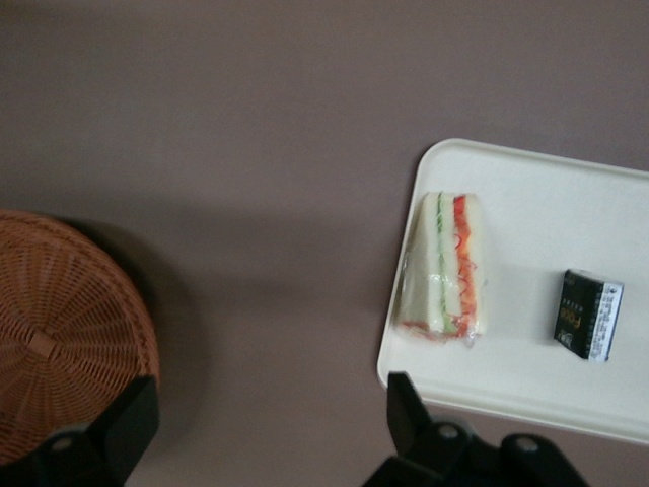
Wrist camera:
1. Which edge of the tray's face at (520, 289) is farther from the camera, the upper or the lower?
the lower edge
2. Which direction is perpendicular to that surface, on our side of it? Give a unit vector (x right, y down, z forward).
(-0.07, 0.12, -0.99)
